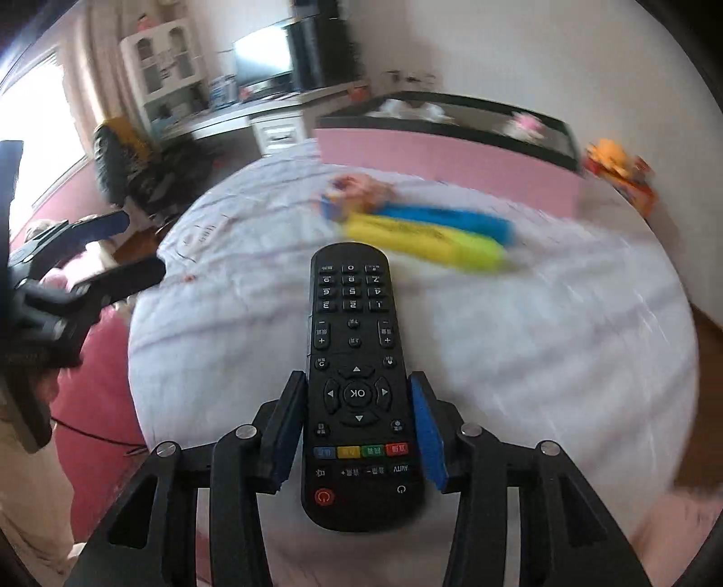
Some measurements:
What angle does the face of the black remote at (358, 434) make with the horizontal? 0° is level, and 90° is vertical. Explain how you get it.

Normal (right, down, forward): (0.02, -0.69, -0.72)
Up: (-0.11, -0.67, -0.73)
Result: 7 degrees.

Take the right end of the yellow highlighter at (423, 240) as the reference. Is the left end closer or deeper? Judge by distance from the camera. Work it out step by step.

Ends: left (342, 223); right (503, 261)
Axis, right to left (right, down, forward): (-0.90, -0.26, 0.35)
Result: Deeper.

